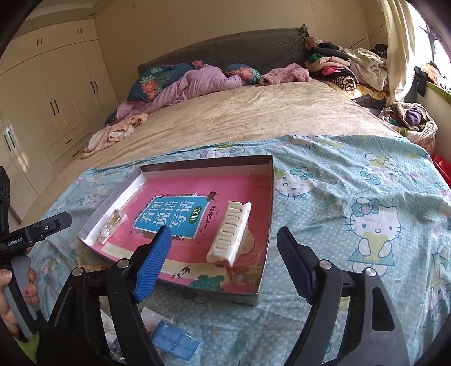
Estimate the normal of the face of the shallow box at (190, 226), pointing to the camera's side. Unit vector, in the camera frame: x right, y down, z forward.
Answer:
[-0.20, -0.79, -0.58]
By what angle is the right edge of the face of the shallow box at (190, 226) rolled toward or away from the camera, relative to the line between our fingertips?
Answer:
Toward by 12°
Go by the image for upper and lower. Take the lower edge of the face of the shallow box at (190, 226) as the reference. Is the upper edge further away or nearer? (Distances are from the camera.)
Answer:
Further away
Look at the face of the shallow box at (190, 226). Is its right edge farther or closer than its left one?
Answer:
Closer
